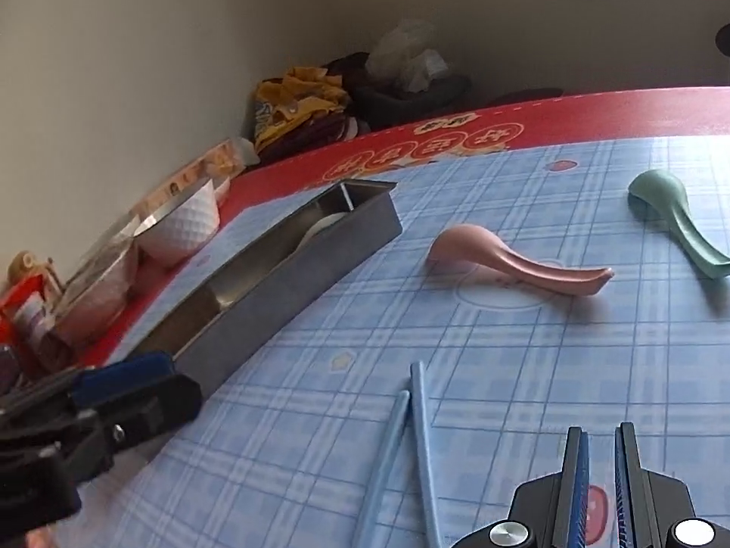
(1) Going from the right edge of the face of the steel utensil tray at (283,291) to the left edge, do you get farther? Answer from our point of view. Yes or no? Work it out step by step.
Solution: Normal (right, down, forward): (0.55, 0.29, -0.78)
Result: no
